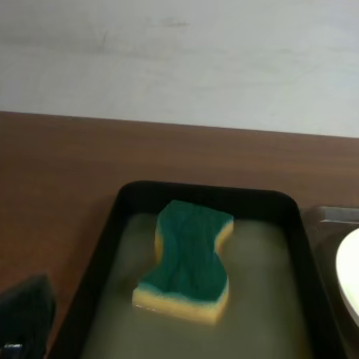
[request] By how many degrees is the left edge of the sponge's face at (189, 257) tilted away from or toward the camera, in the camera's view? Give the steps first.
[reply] Normal (right, down, forward): (0.06, -0.85, -0.53)
Result: toward the camera by 5°
